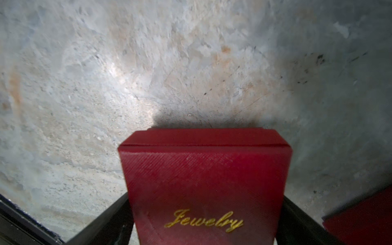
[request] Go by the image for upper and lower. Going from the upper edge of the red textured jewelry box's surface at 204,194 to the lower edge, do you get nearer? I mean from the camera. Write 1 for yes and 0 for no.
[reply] 0
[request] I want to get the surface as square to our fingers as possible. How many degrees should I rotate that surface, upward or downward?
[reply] Turn it 9 degrees downward.
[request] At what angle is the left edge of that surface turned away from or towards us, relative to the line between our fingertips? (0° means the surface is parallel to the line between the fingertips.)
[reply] 1 degree away from us.
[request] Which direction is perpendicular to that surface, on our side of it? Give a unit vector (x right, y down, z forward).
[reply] x=-0.04, y=0.30, z=-0.95
